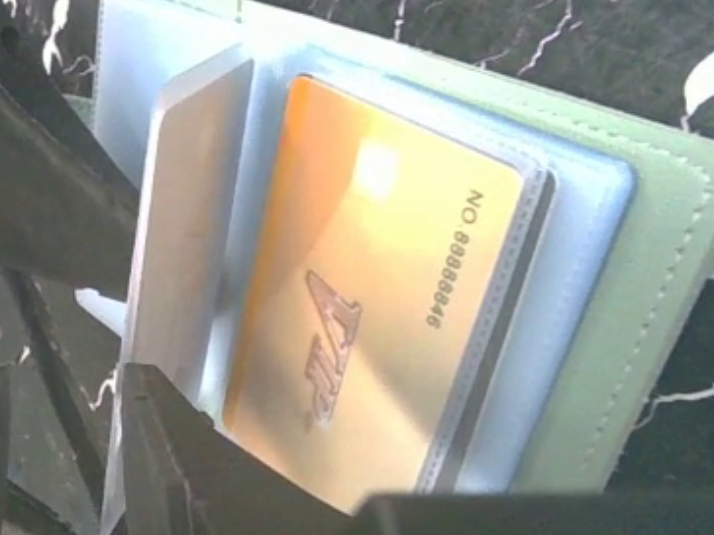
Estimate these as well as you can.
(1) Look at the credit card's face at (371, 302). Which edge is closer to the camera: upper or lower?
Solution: the upper edge
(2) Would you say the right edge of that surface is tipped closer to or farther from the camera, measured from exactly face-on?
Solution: closer to the camera
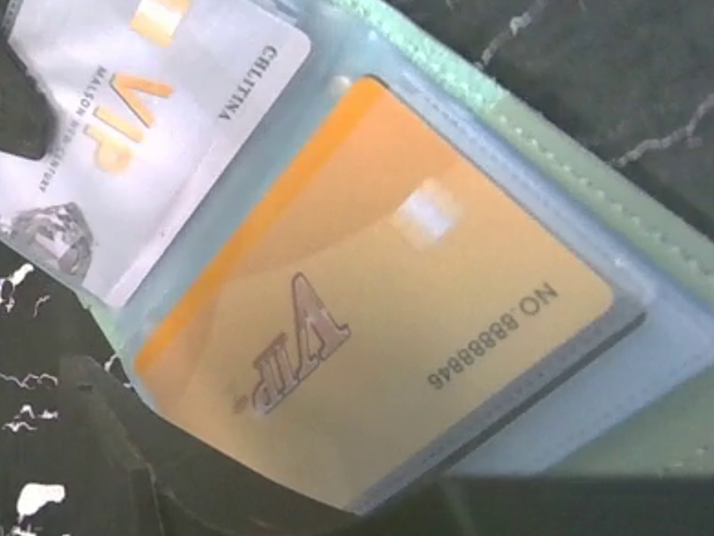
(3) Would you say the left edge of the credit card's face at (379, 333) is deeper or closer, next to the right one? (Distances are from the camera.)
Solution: deeper
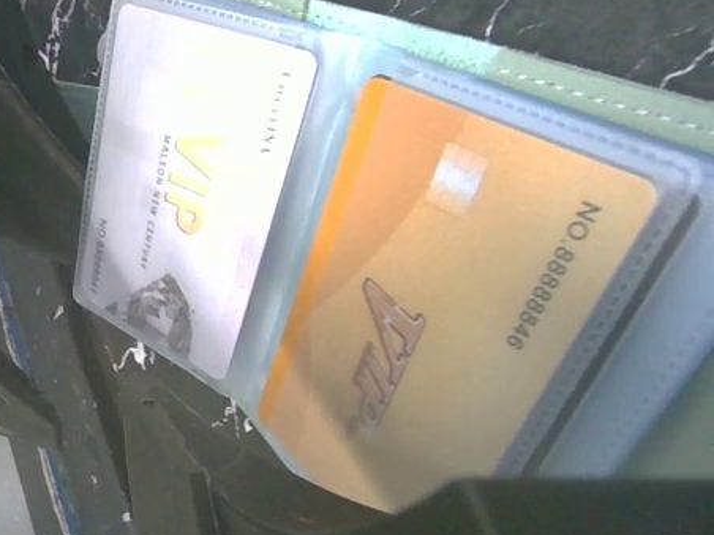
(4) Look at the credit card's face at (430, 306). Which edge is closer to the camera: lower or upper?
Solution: the upper edge
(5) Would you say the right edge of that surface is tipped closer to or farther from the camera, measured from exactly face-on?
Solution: closer to the camera
